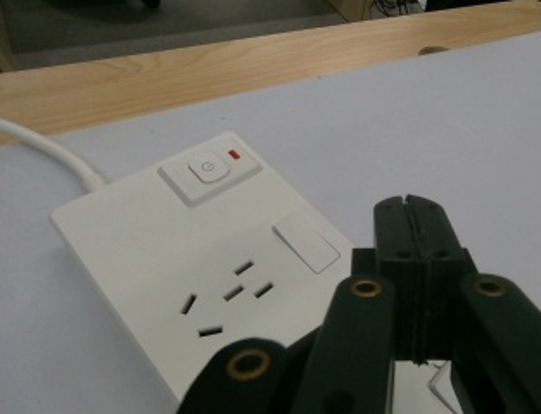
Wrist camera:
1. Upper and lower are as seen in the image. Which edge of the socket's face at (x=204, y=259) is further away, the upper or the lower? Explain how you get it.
Normal (right, down, forward): [-0.03, -0.59, -0.81]
Result: Upper
